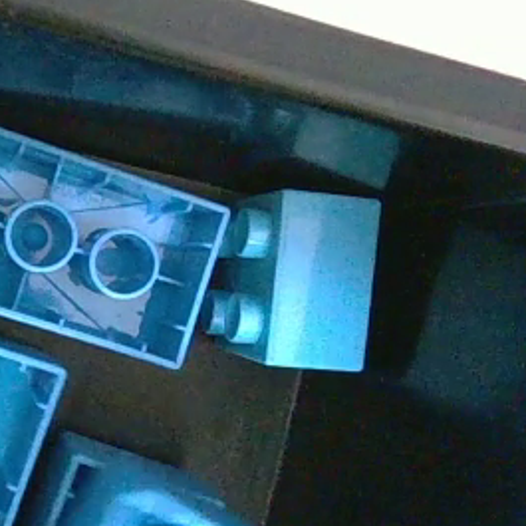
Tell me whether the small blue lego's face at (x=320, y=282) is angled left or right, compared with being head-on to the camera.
right

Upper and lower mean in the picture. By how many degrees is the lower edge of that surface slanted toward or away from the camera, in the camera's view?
2° away from the camera

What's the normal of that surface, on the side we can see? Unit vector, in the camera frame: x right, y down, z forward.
x=0.33, y=0.01, z=-0.94

